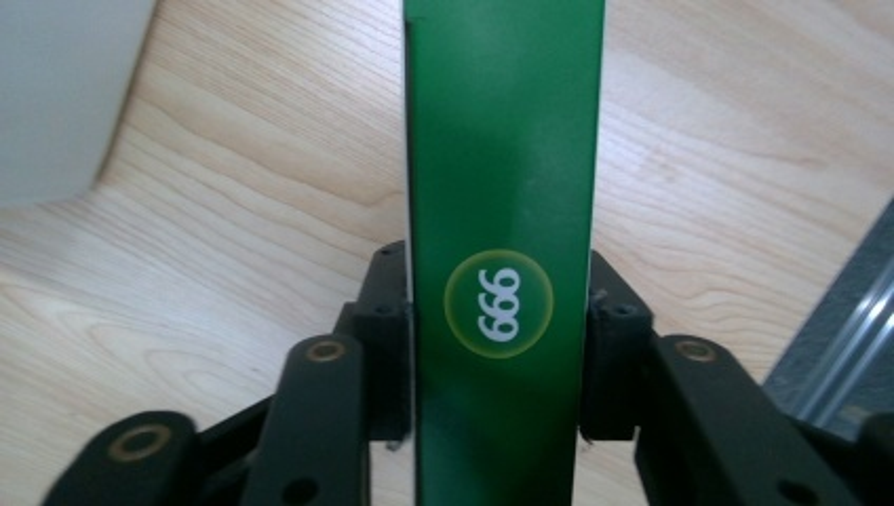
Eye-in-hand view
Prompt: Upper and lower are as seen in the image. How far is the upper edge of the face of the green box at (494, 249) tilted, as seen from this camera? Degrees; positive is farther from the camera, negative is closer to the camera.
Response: -12

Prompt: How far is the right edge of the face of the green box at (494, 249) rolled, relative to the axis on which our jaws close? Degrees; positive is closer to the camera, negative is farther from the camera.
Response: 2

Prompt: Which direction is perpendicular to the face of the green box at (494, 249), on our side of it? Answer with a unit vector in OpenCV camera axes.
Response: (-0.03, 0.21, -0.98)

